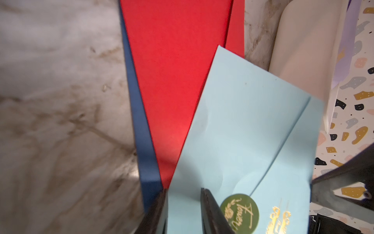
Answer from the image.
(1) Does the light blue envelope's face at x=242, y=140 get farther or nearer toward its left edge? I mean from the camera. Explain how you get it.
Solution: Normal (right, down, forward): (0.12, -0.09, -0.99)
Result: Nearer
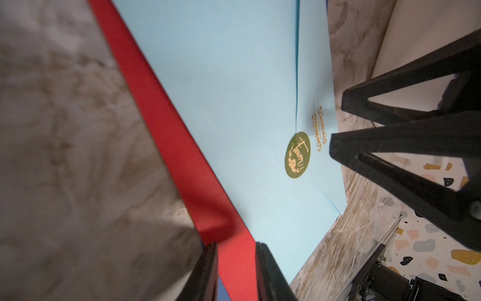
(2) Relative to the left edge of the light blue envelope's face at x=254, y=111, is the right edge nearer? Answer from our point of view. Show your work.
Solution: Normal (right, down, forward): (0.60, 0.21, -0.77)
Result: No
